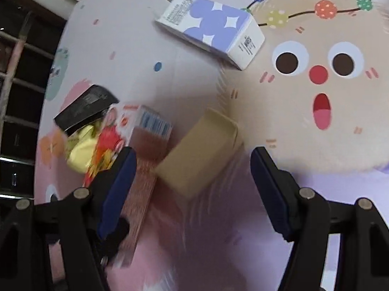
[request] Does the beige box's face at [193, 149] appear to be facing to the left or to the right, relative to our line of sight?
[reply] left
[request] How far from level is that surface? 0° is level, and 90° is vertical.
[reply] 19°
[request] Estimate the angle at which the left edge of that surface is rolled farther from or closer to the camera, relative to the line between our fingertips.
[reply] farther by 17°
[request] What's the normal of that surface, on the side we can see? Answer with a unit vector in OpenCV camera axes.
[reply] (-0.29, -0.32, -0.90)
